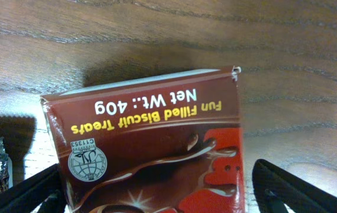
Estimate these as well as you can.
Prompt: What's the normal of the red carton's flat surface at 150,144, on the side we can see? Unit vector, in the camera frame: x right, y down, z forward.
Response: (0.12, 0.18, -0.98)

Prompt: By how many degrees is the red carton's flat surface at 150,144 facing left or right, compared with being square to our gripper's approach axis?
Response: 5° right

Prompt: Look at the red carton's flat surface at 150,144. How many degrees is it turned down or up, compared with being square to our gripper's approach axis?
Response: 15° up

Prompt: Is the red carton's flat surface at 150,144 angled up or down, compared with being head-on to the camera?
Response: down

